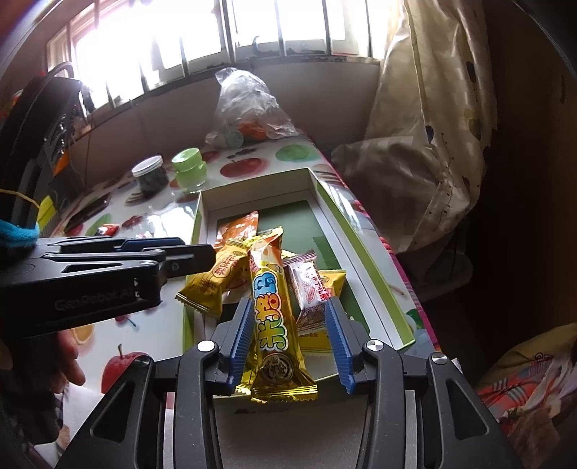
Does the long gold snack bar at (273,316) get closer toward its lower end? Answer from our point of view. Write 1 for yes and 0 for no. 1
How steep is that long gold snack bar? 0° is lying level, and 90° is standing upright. 0°
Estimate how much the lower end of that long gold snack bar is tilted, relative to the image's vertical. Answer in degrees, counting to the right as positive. 8
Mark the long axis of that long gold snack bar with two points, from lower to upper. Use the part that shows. (286,403) and (263,228)
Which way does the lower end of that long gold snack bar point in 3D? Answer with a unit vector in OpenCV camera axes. (0.15, 0.65, -0.75)
